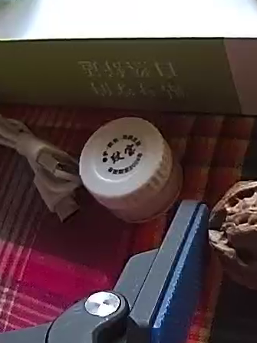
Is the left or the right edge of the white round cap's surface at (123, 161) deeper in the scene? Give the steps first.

Normal (right, down, forward): [-0.38, -0.47, -0.79]
Result: The left edge.

